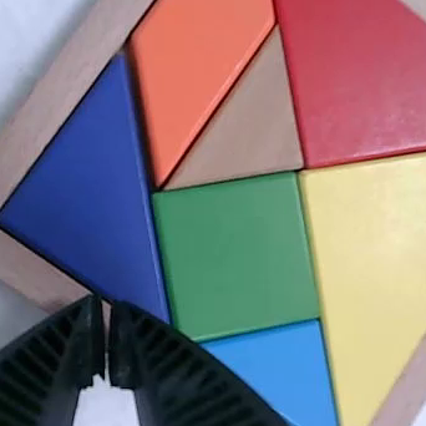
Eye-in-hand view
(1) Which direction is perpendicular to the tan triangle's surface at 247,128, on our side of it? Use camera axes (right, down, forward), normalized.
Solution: x=0.23, y=-0.11, z=-0.97
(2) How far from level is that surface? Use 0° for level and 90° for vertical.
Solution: 2°
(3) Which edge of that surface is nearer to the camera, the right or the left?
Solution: Left
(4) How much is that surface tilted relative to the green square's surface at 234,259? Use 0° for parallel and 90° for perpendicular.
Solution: 1°
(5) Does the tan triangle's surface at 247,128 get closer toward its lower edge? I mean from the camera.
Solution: Yes
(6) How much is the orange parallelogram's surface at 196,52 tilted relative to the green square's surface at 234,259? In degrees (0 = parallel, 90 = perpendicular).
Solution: 2°
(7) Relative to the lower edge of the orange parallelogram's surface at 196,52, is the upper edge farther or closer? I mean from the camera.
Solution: Farther
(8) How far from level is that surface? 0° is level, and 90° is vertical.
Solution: 1°
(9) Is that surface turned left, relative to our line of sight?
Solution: No
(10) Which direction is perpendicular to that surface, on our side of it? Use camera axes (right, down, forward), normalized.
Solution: x=0.21, y=-0.13, z=-0.97
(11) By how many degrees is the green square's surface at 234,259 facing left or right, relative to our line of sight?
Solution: Right by 14°
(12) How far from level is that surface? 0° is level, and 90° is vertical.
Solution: 2°
